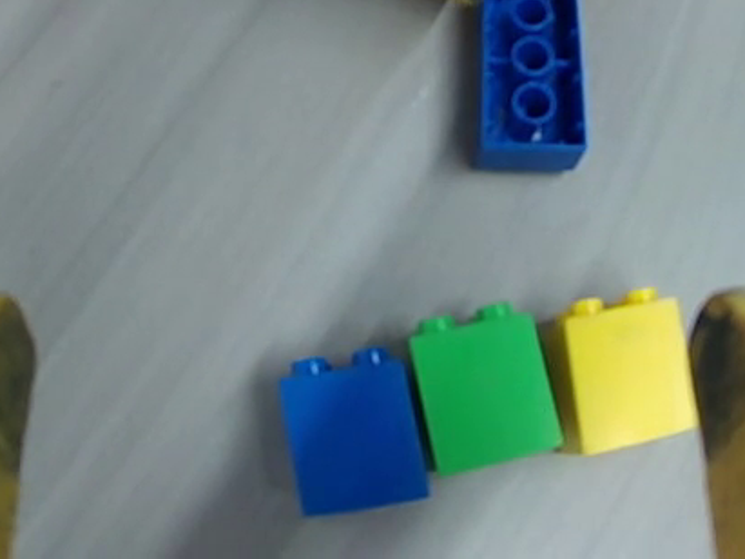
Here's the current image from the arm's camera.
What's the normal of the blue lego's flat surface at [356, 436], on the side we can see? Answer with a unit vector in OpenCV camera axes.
[-0.04, -0.18, -0.98]
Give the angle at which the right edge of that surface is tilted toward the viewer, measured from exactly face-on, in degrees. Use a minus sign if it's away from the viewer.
3
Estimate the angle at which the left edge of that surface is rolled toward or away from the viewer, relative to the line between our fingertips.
5 degrees away
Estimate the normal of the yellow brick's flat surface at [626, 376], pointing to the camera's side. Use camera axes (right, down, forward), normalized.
[-0.03, -0.20, -0.98]
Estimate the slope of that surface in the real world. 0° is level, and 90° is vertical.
0 degrees
